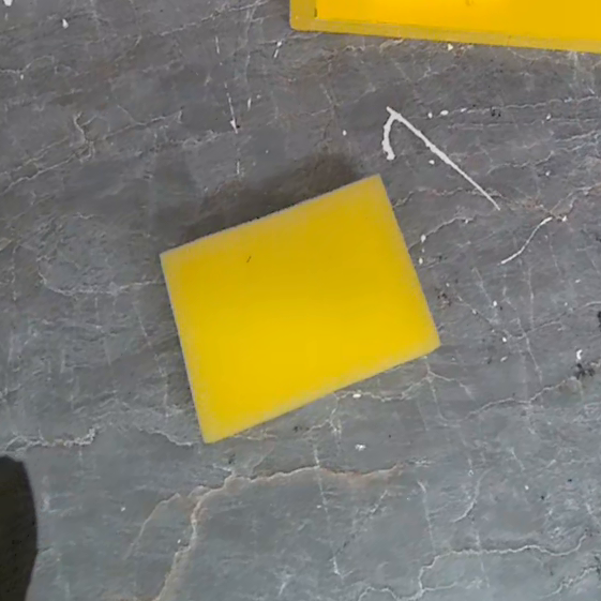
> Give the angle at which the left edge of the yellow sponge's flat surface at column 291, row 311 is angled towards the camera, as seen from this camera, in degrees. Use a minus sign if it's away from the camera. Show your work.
Normal (right, down, forward): [0.02, -0.14, -0.99]
Result: 0
